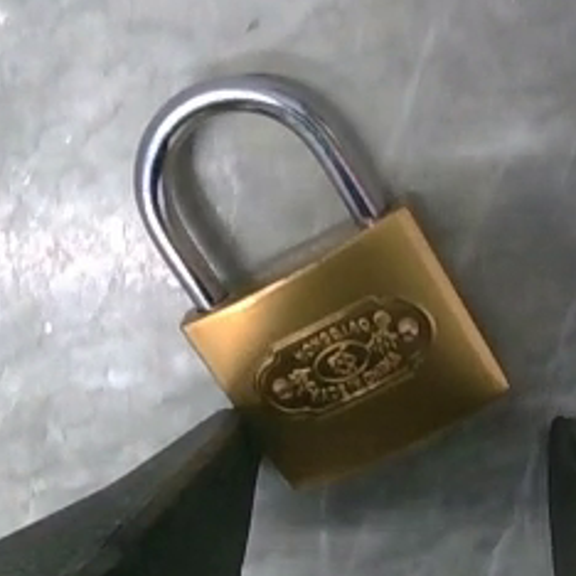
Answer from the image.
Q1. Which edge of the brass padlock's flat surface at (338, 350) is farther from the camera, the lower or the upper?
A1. Lower.

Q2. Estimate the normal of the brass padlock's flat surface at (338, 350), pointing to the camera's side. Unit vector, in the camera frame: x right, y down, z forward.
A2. (-0.16, 0.35, -0.92)

